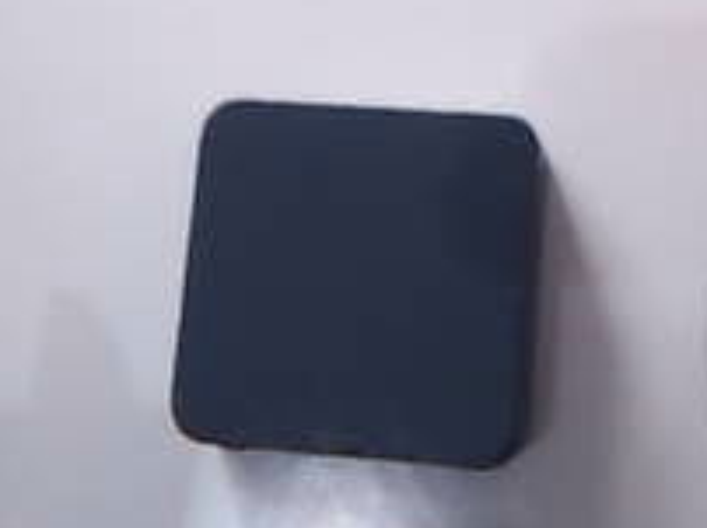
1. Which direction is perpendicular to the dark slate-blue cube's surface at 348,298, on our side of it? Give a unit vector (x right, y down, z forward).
[-0.16, -0.10, -0.98]
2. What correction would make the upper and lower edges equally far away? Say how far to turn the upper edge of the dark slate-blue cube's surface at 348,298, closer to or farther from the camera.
Turn it 4° closer to the camera
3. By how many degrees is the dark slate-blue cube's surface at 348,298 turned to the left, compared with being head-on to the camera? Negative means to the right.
10
